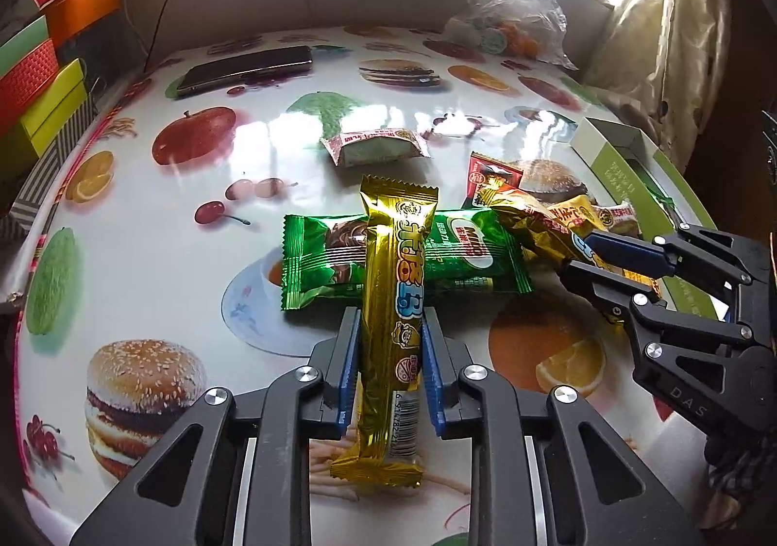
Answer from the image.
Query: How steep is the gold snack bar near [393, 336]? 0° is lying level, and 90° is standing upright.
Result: 14°
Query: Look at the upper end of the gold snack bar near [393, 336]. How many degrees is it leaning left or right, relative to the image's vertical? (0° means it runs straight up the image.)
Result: right by 3°
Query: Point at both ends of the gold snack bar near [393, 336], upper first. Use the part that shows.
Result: [400, 177] and [382, 492]
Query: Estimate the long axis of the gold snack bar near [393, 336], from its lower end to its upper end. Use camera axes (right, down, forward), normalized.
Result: [0.06, -0.96, 0.27]
